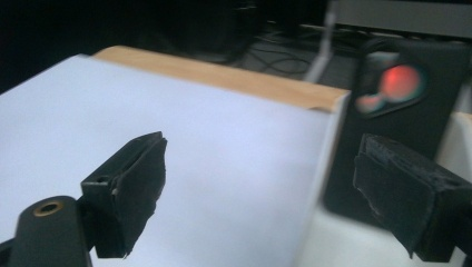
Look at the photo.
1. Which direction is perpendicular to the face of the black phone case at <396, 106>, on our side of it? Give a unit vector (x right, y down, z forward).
x=-0.33, y=0.21, z=-0.92
